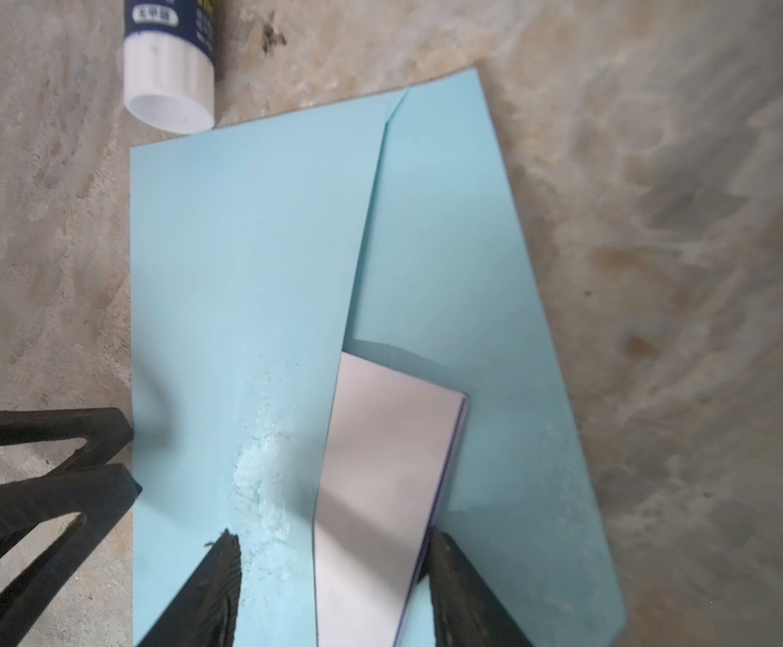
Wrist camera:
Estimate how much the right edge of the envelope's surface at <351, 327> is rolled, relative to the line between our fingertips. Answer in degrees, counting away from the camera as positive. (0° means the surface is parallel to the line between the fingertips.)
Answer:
-28
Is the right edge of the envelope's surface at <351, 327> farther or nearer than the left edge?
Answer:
nearer
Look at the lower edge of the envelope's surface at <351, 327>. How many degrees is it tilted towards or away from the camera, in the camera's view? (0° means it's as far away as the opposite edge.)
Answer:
away by 2°
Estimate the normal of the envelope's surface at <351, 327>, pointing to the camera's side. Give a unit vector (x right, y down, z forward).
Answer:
(-0.32, 0.02, -0.95)
